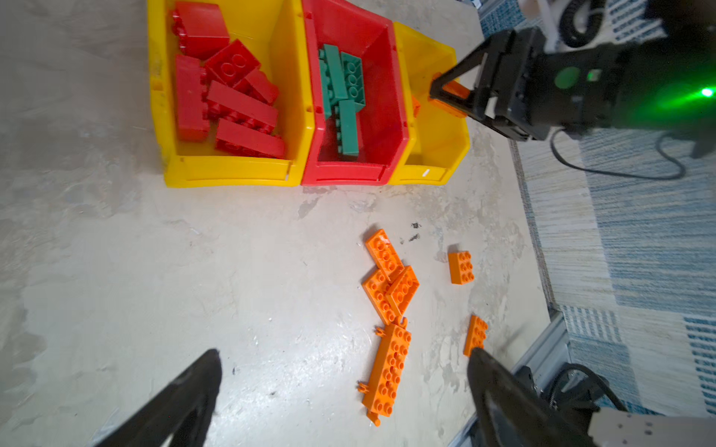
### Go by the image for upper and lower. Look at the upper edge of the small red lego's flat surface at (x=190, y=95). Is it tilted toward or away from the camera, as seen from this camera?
Away from the camera

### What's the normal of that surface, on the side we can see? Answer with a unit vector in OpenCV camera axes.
x=0.55, y=-0.10, z=-0.83

